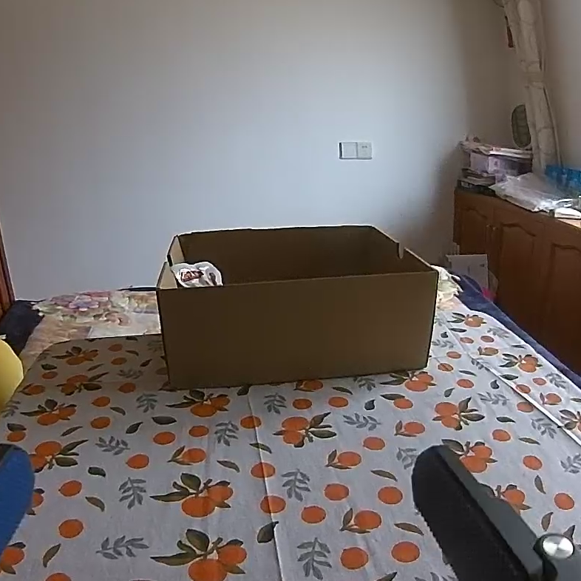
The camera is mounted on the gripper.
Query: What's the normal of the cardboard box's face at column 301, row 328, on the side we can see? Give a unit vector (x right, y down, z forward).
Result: [0.17, 0.38, -0.91]
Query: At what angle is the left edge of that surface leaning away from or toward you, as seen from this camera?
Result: 12 degrees toward me
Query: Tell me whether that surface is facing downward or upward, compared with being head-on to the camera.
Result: downward
